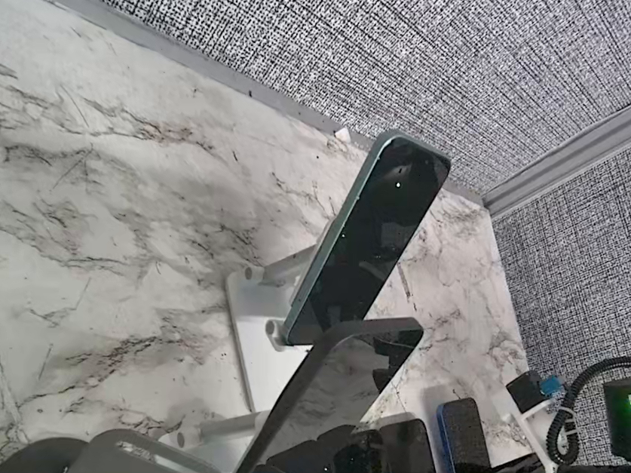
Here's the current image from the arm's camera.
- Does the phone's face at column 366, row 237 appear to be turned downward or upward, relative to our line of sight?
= Down.
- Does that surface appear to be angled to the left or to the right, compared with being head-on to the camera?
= Right.
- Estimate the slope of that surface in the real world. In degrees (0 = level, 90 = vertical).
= 59 degrees.
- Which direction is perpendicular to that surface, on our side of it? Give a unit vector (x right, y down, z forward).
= (0.53, 0.54, -0.66)
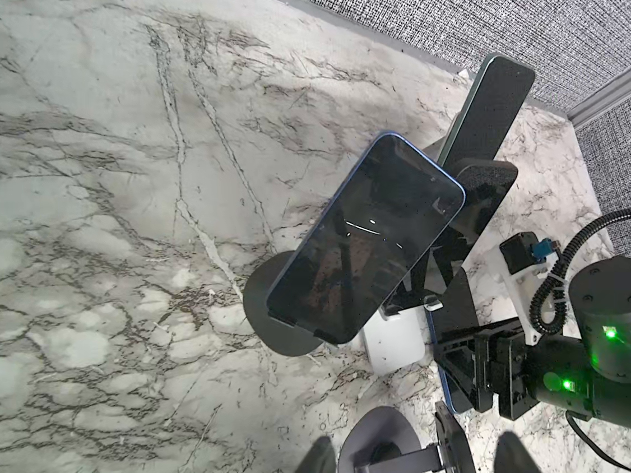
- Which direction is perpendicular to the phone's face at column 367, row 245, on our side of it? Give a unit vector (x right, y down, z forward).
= (-0.05, 0.48, -0.88)
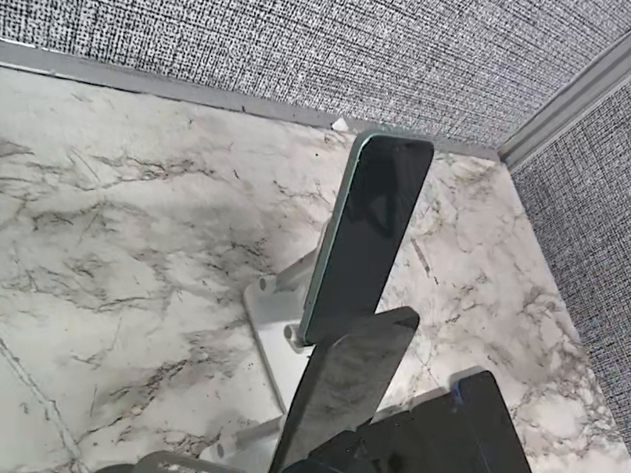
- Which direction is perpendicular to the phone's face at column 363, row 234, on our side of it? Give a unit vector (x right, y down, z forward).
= (0.58, 0.46, -0.67)
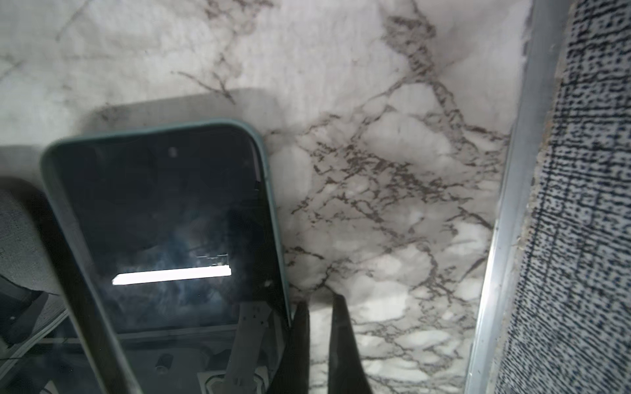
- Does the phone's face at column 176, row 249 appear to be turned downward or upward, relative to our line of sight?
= Down.
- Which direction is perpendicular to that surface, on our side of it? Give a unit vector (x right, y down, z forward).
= (0.10, 0.31, -0.95)
